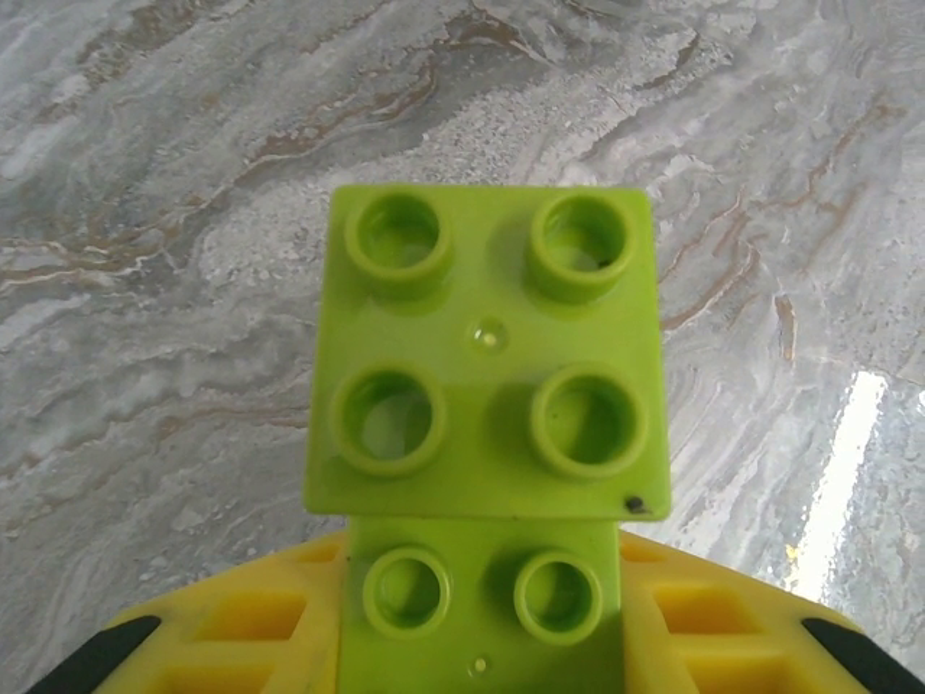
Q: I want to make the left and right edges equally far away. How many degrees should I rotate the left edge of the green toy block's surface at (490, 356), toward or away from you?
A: turn it away from me by 3°
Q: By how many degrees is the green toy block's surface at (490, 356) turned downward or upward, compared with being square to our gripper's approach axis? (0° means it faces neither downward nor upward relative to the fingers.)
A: up by 35°
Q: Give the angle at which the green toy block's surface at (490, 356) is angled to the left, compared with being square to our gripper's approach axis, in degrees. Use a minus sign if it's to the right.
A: -2
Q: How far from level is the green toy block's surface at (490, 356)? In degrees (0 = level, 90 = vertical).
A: 8°
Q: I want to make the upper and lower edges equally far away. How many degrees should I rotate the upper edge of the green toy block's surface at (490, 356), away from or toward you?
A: turn it toward me by 8°
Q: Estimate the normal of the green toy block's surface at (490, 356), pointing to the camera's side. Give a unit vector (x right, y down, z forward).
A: x=0.00, y=-0.16, z=-0.99
